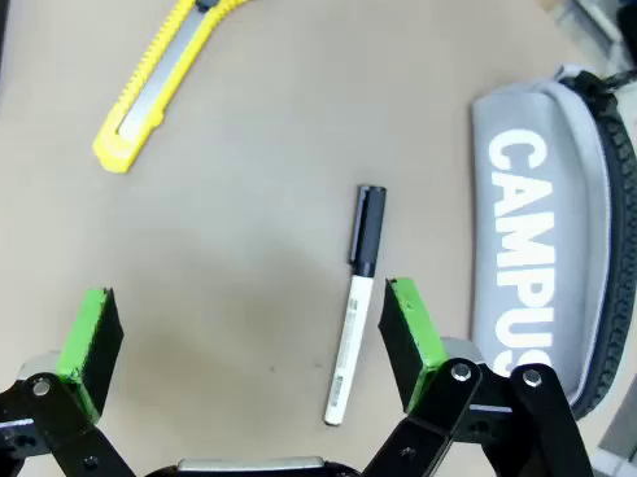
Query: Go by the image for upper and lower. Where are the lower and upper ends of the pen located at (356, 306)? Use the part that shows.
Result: (332, 426) and (373, 186)
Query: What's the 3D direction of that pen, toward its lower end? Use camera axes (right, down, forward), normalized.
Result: (-0.14, 0.99, 0.04)
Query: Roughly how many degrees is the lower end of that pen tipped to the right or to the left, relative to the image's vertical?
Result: left by 10 degrees
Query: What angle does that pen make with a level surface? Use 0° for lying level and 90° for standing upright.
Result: 3 degrees
